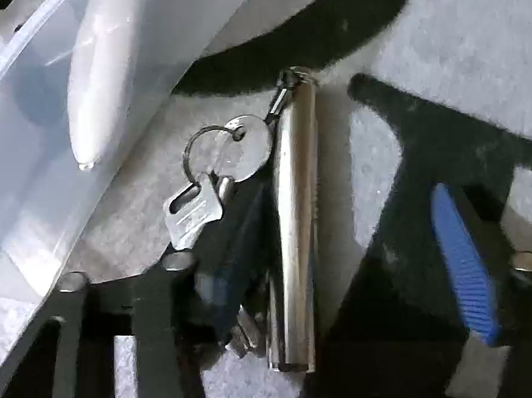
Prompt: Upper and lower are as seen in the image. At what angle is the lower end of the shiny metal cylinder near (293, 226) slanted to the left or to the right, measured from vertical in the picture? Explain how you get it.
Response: Ends: lower (294, 371); upper (298, 79)
Result: 1° left

